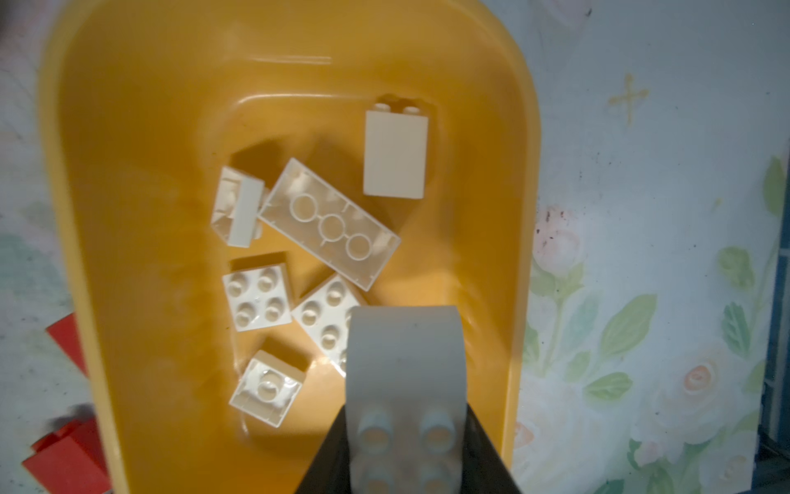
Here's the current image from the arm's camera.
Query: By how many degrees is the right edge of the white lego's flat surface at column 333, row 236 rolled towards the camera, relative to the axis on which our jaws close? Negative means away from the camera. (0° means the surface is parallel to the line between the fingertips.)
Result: -7
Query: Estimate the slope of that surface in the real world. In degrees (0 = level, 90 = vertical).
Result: 2 deg
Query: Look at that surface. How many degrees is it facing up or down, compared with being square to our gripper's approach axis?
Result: up by 17 deg
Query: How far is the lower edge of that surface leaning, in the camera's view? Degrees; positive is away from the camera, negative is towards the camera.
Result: 5
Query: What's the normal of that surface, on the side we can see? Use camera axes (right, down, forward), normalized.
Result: x=0.12, y=0.13, z=-0.98
